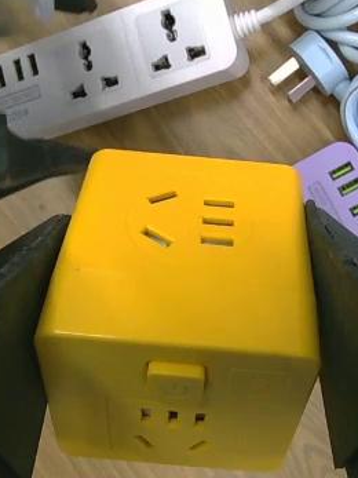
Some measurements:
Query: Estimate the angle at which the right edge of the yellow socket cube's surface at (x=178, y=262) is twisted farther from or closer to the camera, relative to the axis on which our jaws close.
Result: farther from the camera by 5 degrees
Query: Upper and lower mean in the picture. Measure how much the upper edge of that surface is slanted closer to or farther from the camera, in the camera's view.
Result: farther from the camera by 37 degrees
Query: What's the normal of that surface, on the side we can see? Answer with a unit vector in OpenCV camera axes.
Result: x=0.03, y=-0.63, z=-0.77
